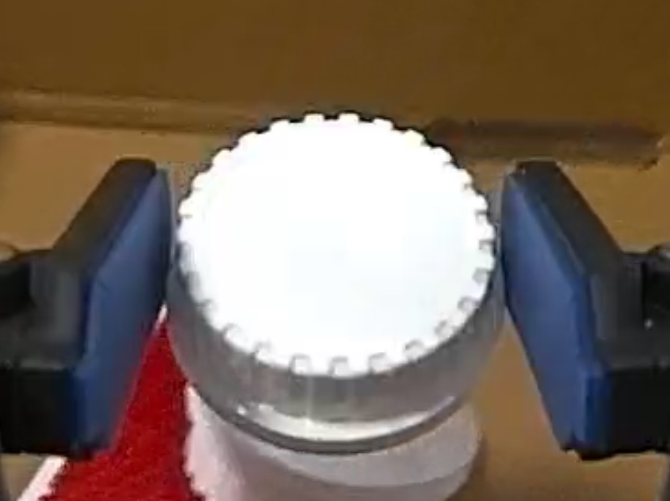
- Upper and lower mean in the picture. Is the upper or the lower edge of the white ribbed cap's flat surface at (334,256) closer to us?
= Lower
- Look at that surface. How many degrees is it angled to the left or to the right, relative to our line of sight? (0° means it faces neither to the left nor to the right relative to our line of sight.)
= 0°
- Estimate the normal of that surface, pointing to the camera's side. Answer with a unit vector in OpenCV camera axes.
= (0.00, -0.60, -0.80)
